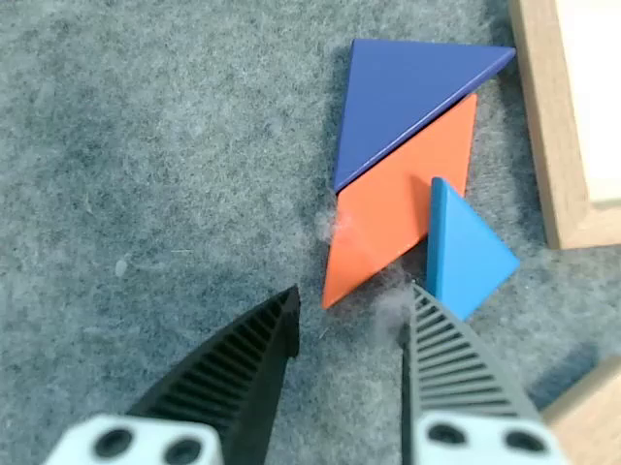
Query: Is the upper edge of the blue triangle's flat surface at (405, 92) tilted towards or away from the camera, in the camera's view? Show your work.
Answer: Normal (right, down, forward): [-0.19, -0.10, -0.98]
Result: Away from the camera.
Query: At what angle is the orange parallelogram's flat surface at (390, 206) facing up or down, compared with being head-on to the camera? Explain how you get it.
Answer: Normal (right, down, forward): [-0.15, -0.06, -0.99]
Result: Up by 7°.
